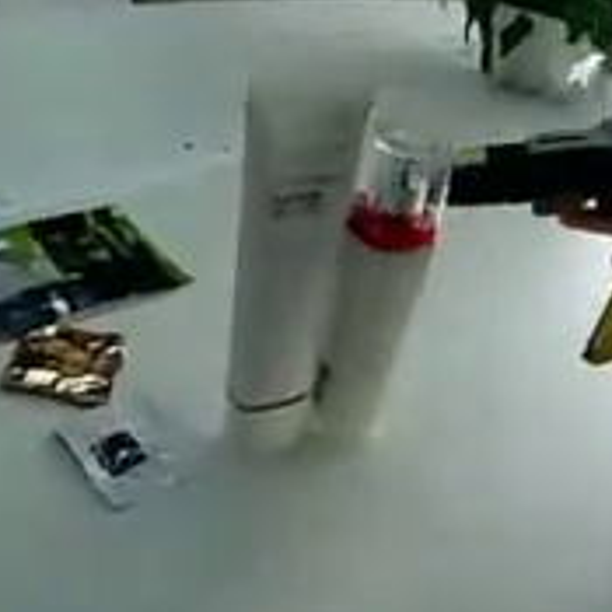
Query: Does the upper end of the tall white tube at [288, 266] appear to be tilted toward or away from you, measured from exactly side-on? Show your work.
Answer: Ends: upper [313, 81]; lower [262, 450]
Axis, lower to upper (right, down, forward): (0.13, -0.83, -0.54)
Result: Toward me.
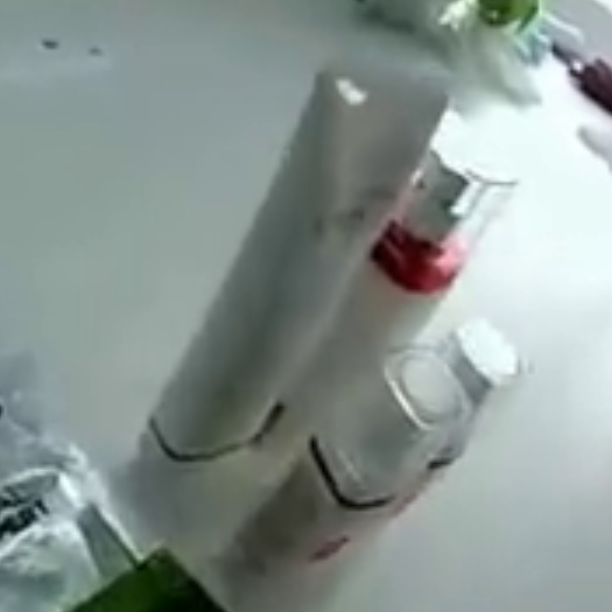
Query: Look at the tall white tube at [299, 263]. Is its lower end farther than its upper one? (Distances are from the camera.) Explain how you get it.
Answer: Ends: lower [182, 463]; upper [404, 59]
Axis, upper to lower (right, down, forward): (-0.44, 0.73, 0.53)
Result: Yes.
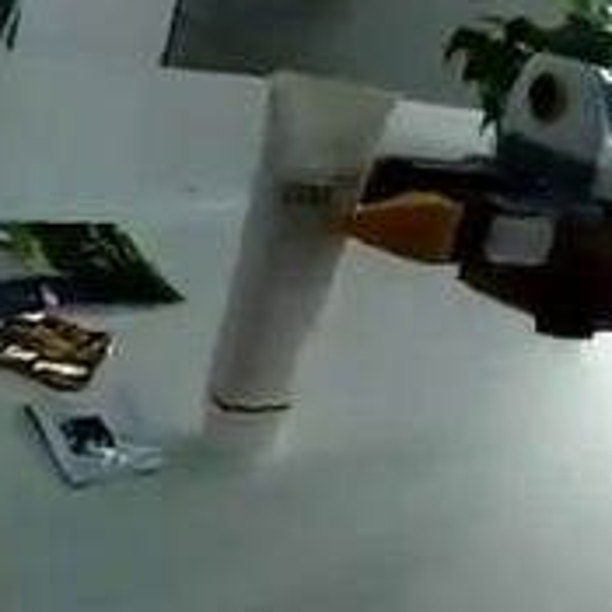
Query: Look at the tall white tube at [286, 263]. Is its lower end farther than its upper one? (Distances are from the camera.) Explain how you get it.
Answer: Ends: lower [233, 448]; upper [338, 77]
Axis, upper to lower (right, down, forward): (-0.26, 0.88, 0.40)
Result: Yes.
